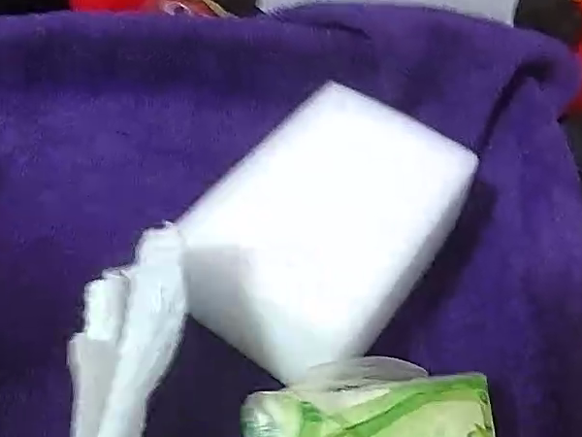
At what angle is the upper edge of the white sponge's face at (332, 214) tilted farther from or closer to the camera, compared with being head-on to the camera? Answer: 41 degrees farther.
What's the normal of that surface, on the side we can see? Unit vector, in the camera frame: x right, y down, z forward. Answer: [0.08, -0.65, -0.76]
